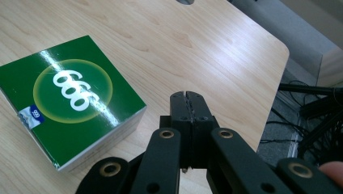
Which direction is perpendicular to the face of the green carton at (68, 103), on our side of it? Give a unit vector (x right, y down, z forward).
x=0.31, y=-0.41, z=-0.86

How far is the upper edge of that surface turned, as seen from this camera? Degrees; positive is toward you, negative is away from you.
-23

